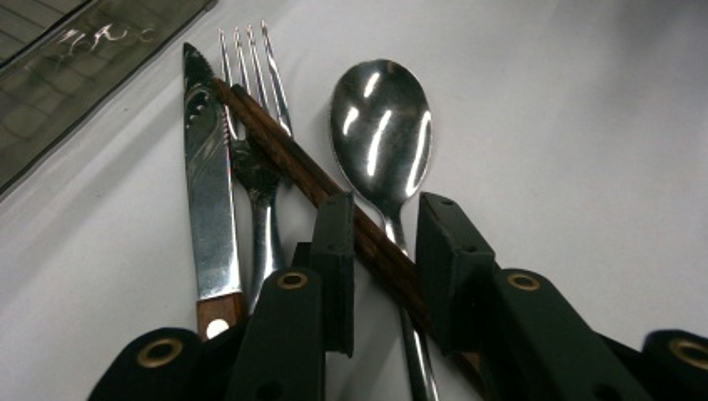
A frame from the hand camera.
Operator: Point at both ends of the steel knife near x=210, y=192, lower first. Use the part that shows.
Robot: x=224, y=335 and x=197, y=45
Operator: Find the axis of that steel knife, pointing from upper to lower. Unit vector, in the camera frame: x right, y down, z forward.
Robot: [0.25, 0.87, -0.42]
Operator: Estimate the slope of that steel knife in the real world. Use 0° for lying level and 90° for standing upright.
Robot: 1°
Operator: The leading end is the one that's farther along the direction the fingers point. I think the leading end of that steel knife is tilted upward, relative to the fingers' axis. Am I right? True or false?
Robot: true
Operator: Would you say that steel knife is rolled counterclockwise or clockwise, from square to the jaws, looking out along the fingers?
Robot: CCW
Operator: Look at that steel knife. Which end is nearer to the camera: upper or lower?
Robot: lower
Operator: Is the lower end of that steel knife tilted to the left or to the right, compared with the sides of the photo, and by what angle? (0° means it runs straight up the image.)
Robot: right by 5°
